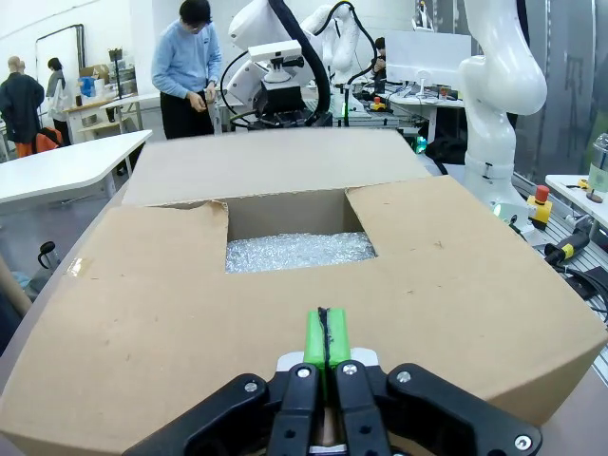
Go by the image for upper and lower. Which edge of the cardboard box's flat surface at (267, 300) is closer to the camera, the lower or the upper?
Lower.
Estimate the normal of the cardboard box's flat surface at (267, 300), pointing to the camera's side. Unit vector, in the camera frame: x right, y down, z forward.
[-0.03, -0.87, -0.49]
